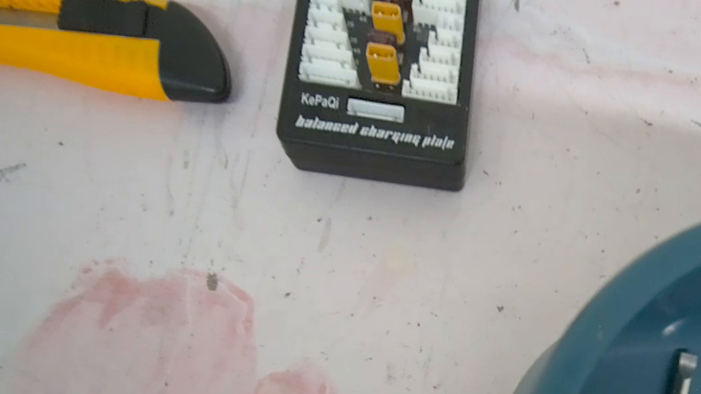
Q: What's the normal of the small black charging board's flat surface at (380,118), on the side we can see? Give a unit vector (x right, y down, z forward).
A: (-0.22, -0.52, -0.82)
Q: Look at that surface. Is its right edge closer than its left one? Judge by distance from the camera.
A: yes
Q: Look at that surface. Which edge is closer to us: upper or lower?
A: lower
